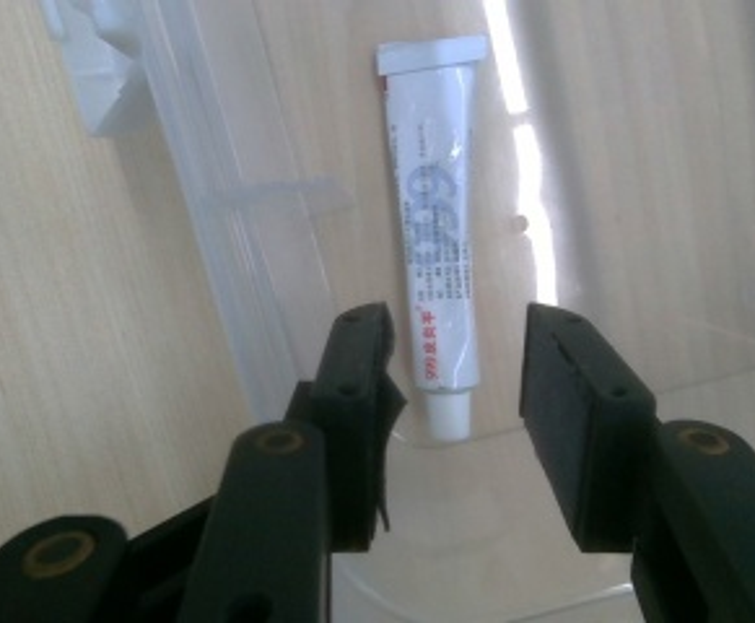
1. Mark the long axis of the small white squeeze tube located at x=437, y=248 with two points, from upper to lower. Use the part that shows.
x=422, y=39 and x=450, y=442
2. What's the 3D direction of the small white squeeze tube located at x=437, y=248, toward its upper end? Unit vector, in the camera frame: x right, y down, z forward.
(-0.08, -1.00, -0.06)
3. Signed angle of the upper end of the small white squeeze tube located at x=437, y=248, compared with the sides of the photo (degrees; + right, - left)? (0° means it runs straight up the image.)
-4
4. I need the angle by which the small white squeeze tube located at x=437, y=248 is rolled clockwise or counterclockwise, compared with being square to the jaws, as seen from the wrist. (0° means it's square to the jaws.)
counterclockwise by 5°
